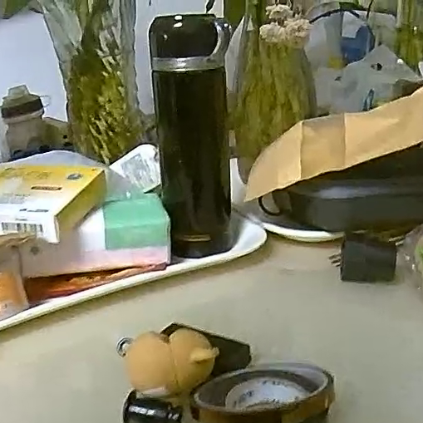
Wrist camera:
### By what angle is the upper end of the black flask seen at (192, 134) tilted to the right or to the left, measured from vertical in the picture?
left by 5°

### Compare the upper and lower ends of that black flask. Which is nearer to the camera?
upper

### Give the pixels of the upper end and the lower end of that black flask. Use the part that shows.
(182, 14) and (201, 256)

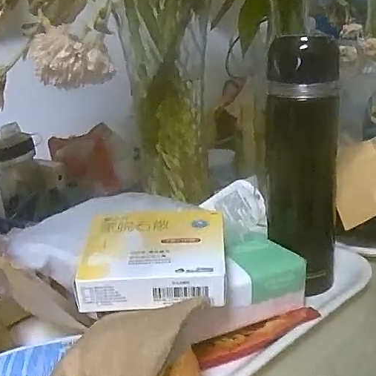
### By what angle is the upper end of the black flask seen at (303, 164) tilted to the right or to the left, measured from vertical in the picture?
left by 3°

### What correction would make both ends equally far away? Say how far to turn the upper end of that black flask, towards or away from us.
turn it away from us by 16°

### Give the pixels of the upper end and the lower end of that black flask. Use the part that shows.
(297, 35) and (311, 295)

